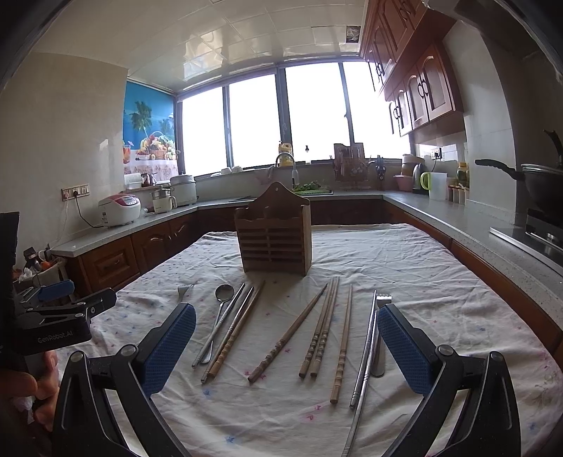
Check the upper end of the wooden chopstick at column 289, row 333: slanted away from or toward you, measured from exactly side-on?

away

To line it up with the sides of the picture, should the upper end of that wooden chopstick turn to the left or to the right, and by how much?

turn it left by 38°

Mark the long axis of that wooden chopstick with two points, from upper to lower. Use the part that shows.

column 327, row 282 and column 249, row 381

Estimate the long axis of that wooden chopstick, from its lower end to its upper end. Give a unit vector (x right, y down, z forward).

[0.48, -0.22, 0.85]

